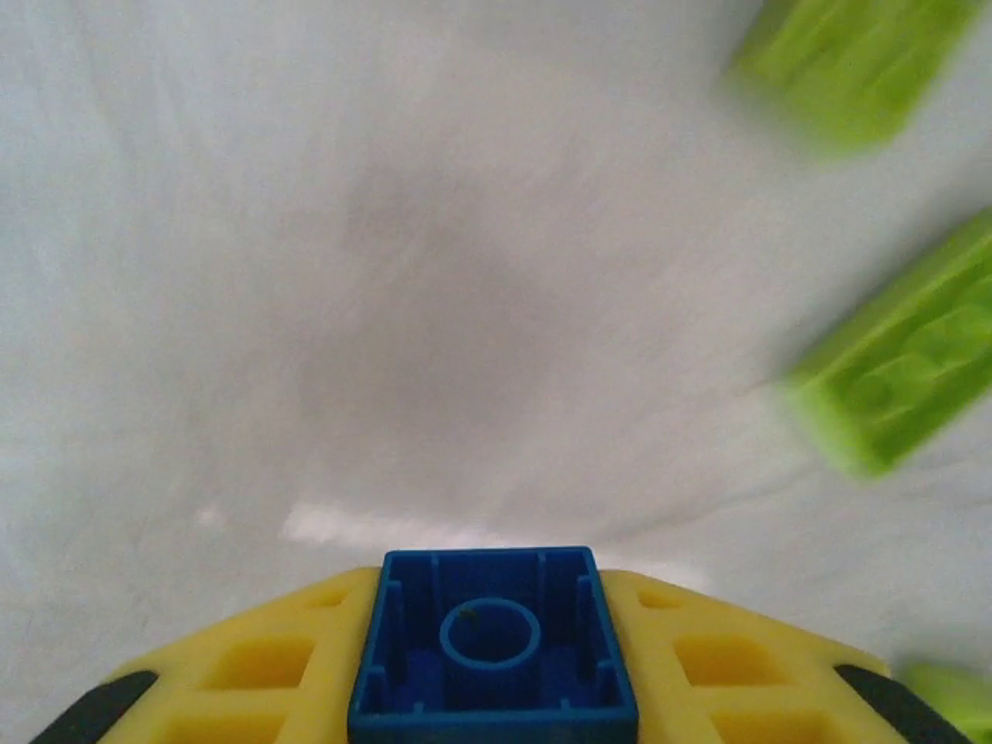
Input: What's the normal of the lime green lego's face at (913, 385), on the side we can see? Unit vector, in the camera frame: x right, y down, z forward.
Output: (0.11, 0.21, -0.97)
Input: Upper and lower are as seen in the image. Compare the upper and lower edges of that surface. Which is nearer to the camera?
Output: upper
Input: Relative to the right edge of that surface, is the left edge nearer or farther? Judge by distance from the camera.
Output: nearer
